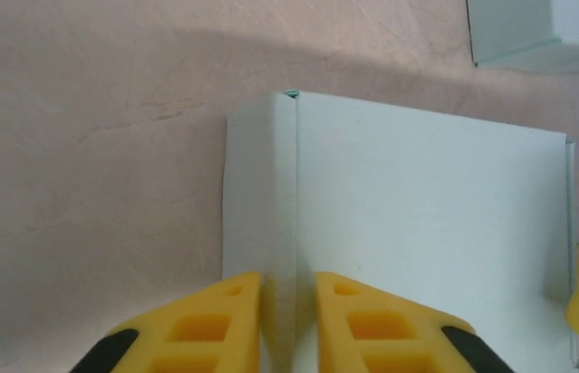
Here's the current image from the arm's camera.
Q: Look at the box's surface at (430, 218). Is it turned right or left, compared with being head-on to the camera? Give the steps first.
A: Normal (right, down, forward): x=0.48, y=0.03, z=-0.88
Result: Right
